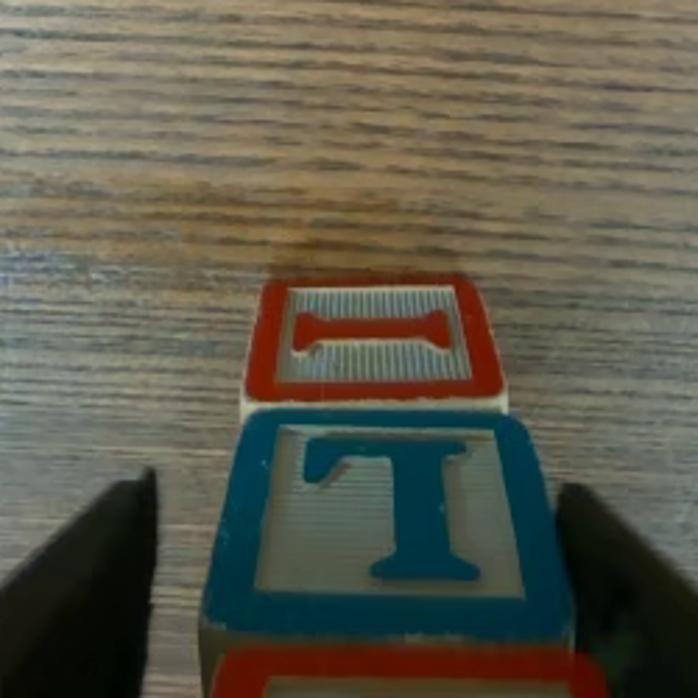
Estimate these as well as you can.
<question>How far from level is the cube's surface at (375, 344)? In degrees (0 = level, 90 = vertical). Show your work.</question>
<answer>Normal (right, down, forward): [-0.04, -0.85, -0.53]
Up: [-0.02, 0.52, -0.86]
Result: 89 degrees</answer>
